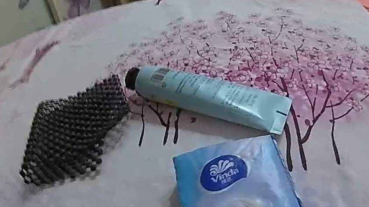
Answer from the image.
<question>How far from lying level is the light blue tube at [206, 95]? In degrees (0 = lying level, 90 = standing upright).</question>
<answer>4 degrees.</answer>
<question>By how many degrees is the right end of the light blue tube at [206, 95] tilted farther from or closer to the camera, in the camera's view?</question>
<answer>Closer by 25 degrees.</answer>
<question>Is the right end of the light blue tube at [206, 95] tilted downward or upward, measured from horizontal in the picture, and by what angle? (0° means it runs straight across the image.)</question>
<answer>Down by 15 degrees.</answer>
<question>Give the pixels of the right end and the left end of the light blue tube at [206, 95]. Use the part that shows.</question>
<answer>[287, 118] and [126, 75]</answer>
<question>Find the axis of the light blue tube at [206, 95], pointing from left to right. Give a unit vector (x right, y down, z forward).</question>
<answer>x=0.86, y=0.25, z=-0.45</answer>
